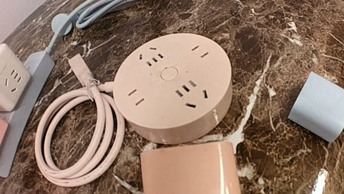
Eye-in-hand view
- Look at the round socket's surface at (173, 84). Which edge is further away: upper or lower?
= the upper edge
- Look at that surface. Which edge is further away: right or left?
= the left edge
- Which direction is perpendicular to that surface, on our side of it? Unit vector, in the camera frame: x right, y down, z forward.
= x=-0.24, y=-0.56, z=-0.79
